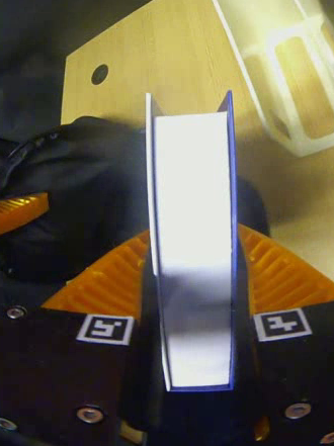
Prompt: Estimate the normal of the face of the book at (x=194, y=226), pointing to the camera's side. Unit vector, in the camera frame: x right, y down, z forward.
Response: [-0.08, 0.13, -0.99]

